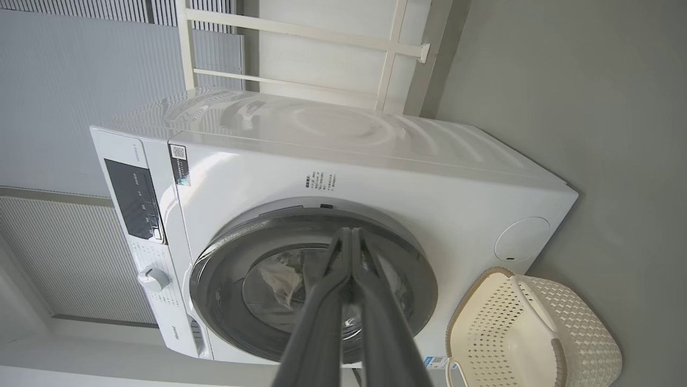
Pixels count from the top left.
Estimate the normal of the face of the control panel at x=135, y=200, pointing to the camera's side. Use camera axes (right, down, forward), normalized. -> (-0.11, 0.46, -0.88)
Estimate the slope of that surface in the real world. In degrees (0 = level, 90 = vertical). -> 81 degrees
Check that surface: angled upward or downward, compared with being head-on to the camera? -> Down
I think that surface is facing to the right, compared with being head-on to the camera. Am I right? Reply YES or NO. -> NO
